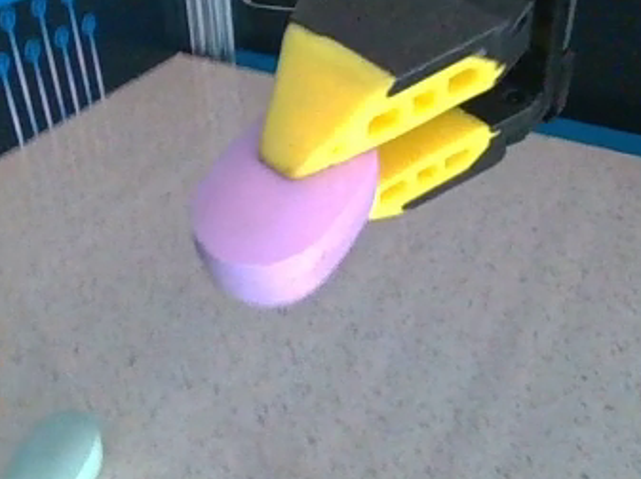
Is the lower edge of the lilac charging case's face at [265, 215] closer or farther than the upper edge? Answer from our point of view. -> closer
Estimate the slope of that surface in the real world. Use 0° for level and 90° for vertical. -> 10°
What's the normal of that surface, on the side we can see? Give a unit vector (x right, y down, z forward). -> [-0.05, -0.68, -0.74]
